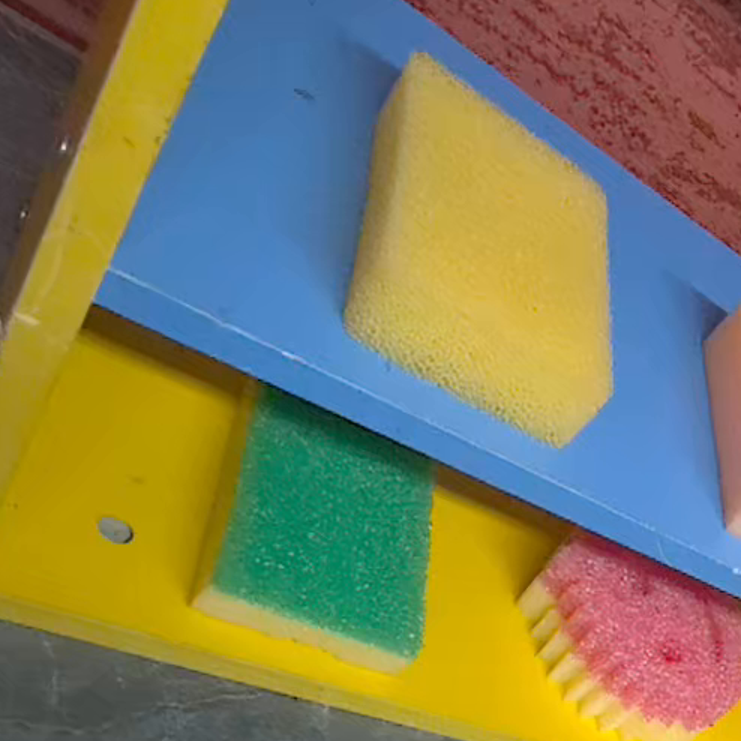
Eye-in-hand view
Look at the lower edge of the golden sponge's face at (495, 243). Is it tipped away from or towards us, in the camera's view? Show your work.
Normal (right, down, forward): x=0.41, y=-0.65, z=-0.64
Result: towards us
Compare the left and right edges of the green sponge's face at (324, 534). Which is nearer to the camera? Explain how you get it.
Normal (right, down, forward): x=0.43, y=-0.63, z=-0.64
Result: the left edge
